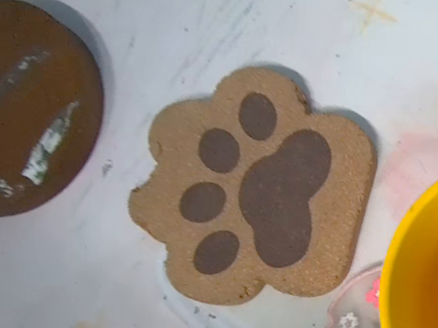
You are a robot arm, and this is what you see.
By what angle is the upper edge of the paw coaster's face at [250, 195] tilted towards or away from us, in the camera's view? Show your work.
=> Normal (right, down, forward): (-0.53, -0.34, -0.78)
Result: away by 20 deg
